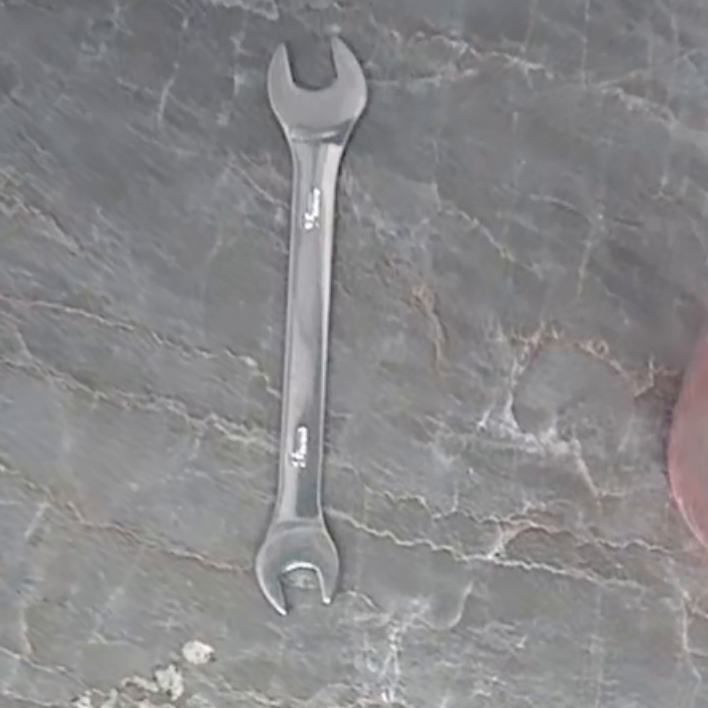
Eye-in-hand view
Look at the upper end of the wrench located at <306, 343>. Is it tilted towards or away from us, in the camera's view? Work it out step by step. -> Ends: upper <320, 33>; lower <293, 615>
Axis, lower to upper (right, down, forward): (0.07, -0.95, 0.30)
Result: Away from us.
